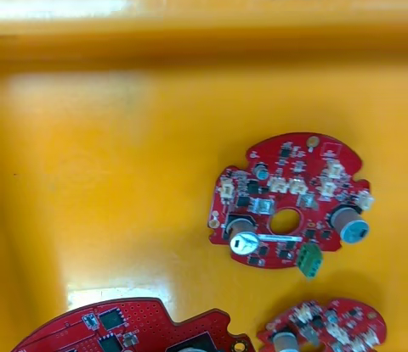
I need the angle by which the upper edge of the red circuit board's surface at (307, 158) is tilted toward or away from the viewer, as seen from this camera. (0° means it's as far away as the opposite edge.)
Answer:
25 deg toward
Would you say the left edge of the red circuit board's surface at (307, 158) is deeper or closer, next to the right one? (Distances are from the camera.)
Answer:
Closer
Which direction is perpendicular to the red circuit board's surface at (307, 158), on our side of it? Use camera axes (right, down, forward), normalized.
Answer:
x=0.10, y=0.43, z=-0.90
